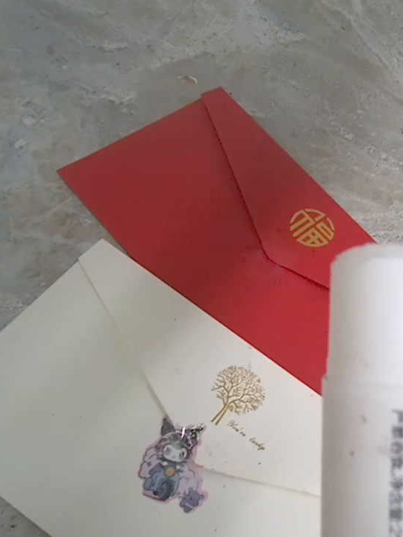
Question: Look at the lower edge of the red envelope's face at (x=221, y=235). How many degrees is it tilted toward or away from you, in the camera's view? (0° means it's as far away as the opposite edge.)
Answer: 36 deg toward me.

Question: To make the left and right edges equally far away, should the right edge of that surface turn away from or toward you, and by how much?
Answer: Turn it 5 deg away from me.

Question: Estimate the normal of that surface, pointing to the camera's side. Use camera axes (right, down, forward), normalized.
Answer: [-0.11, -0.53, -0.84]

